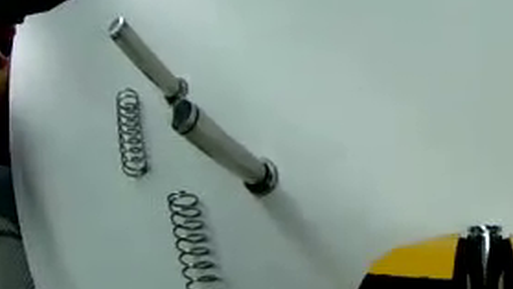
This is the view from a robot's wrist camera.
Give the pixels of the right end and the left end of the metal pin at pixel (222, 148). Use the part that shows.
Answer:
(274, 186) and (173, 106)
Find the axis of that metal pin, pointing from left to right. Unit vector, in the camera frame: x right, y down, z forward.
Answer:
[0.47, 0.39, 0.79]
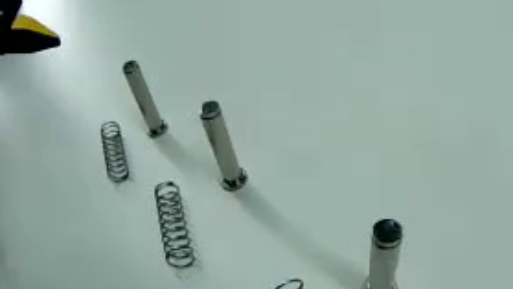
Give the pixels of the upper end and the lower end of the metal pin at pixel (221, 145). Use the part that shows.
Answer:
(206, 102) and (238, 188)
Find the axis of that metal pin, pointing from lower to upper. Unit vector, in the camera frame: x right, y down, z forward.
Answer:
[-0.19, -0.67, -0.72]
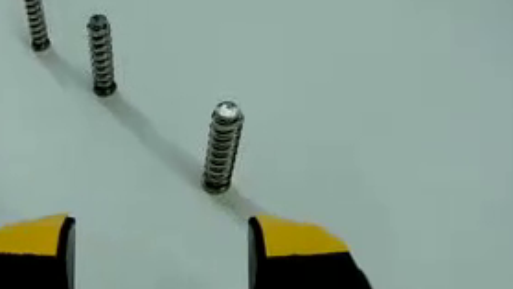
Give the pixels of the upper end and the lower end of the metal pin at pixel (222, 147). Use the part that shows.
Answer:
(230, 101) and (214, 193)
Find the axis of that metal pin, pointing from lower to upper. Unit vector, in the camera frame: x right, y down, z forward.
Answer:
[0.16, -0.68, -0.71]
